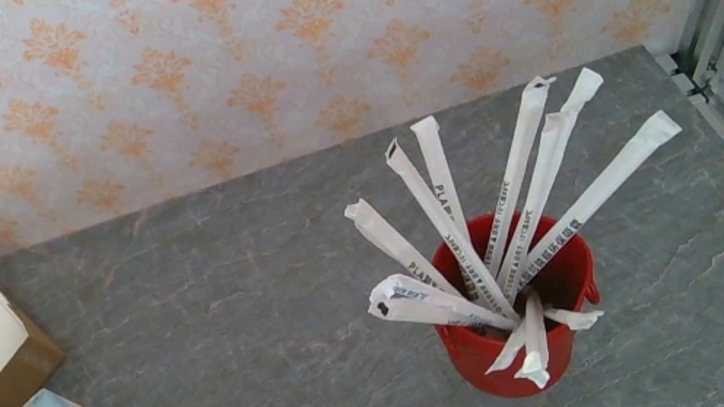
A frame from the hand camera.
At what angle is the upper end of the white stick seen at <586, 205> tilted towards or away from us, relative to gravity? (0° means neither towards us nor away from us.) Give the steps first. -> Ends: upper <669, 116>; lower <513, 285>
Axis, lower to upper (right, down, forward): [0.36, -0.69, -0.62]
Up: [-0.20, -0.56, -0.80]
Result: Away by 24°.
